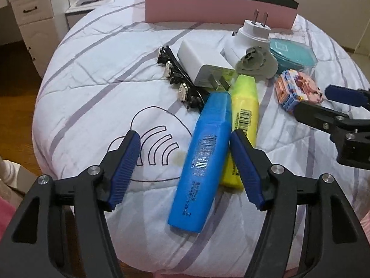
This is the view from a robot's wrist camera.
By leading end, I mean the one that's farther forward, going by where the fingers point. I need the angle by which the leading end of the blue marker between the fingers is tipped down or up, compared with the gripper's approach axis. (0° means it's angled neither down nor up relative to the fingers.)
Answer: up by 34 degrees
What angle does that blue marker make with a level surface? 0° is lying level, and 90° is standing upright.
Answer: 5 degrees
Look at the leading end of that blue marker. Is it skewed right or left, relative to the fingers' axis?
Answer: right
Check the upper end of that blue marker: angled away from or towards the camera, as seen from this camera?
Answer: away
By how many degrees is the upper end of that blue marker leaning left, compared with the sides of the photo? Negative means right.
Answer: -16
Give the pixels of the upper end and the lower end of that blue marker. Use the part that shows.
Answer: [223, 91] and [183, 229]
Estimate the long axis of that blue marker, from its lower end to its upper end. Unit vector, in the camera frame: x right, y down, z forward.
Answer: x=0.30, y=-0.87, z=0.39
